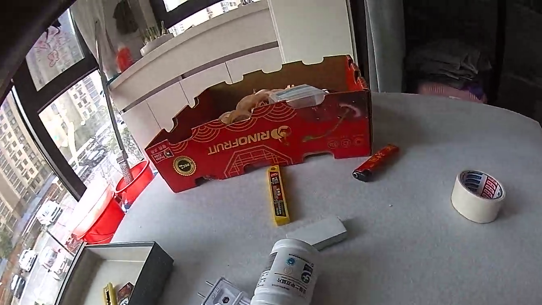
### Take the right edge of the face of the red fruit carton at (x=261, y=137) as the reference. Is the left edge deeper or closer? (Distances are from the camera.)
deeper

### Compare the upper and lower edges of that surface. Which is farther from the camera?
lower

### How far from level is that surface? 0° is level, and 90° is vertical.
88°

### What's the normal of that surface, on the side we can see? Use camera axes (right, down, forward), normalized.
x=-0.13, y=0.55, z=-0.82

